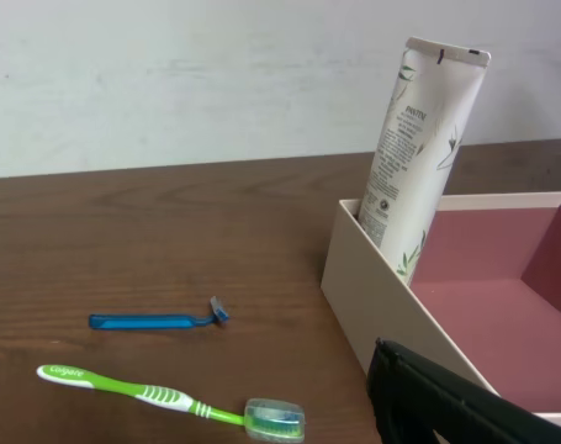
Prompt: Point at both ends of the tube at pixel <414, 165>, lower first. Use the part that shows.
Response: <382, 276> and <450, 39>

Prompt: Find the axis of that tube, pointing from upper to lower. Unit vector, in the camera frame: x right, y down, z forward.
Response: (-0.13, 0.90, 0.42)

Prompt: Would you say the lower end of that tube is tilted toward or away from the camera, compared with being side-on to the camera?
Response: Away

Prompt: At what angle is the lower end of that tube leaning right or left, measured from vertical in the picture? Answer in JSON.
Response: {"direction": "left", "degrees": 16}

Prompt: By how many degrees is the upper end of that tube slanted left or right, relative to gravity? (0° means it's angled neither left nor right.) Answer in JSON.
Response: {"direction": "left", "degrees": 1}

